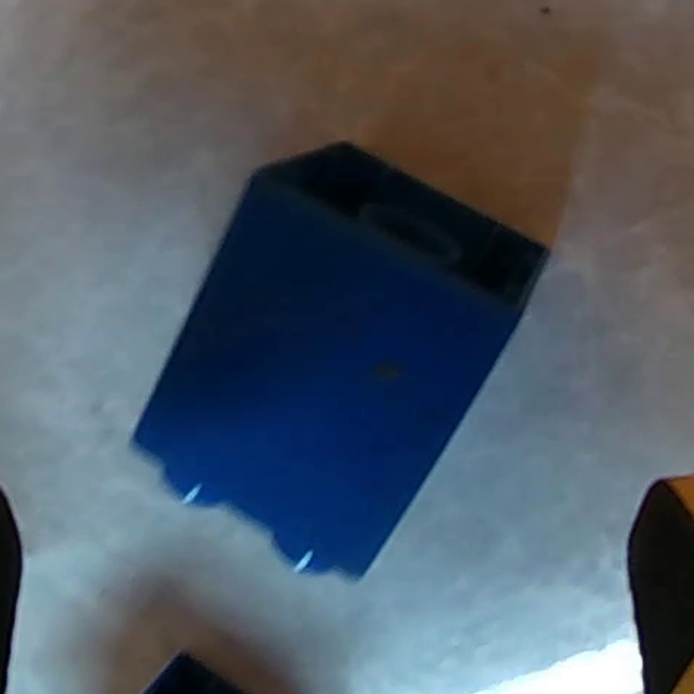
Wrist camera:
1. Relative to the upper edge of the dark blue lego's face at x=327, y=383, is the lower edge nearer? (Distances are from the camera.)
No.
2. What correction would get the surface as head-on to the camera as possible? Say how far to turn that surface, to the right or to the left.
Turn it to the right by 16°.
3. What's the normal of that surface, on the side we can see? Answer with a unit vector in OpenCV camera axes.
x=-0.24, y=0.34, z=-0.91
